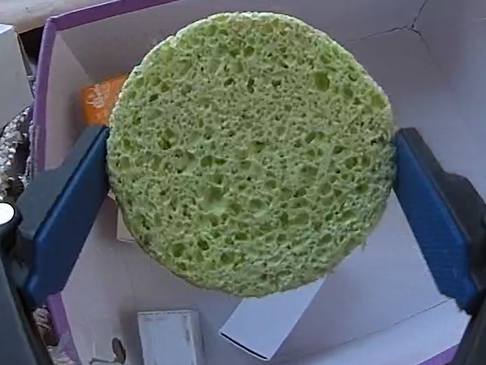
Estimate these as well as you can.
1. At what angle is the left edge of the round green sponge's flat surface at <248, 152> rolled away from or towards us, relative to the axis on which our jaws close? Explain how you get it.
Normal (right, down, forward): (0.00, 0.04, -1.00)
Line between the fingertips: (1.00, 0.01, -0.02)
Result: 1 degree towards us.
